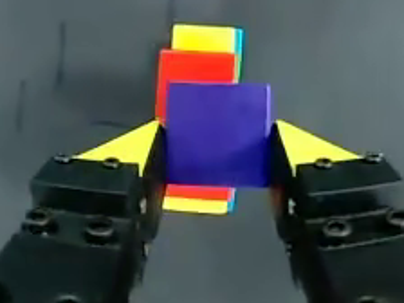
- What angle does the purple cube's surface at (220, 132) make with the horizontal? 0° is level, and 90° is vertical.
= 5 degrees
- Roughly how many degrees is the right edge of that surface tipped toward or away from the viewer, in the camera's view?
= 2 degrees toward
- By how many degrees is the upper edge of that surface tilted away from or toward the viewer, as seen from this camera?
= 0 degrees
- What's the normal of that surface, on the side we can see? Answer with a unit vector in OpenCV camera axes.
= (-0.08, 0.05, -1.00)
